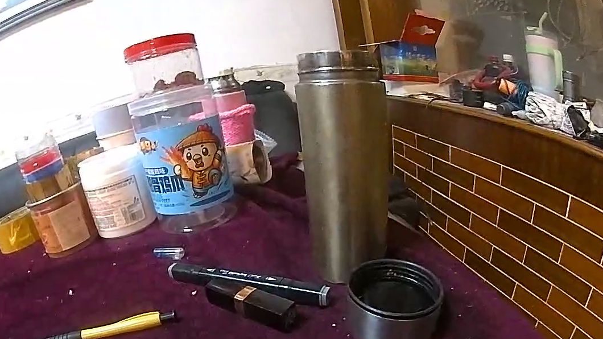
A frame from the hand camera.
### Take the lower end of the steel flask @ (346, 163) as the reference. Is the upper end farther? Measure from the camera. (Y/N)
N

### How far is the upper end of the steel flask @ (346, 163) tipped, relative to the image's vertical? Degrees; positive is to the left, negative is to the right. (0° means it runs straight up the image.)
3

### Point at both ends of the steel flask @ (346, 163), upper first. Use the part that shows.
(335, 45) and (347, 284)

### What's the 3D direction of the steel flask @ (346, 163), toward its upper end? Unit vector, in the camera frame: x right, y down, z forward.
[-0.07, -0.97, -0.24]

